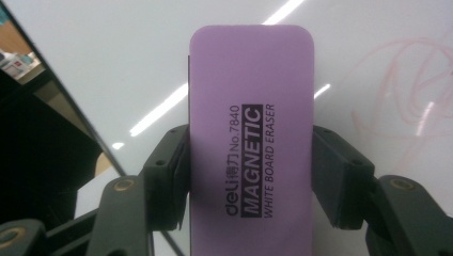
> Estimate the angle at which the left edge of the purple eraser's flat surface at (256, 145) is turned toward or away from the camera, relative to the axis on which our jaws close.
0 degrees
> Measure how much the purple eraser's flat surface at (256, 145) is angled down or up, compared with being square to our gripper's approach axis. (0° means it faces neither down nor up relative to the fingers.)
17 degrees up
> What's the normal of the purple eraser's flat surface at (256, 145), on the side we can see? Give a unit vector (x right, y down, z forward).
(-0.01, 0.01, -1.00)
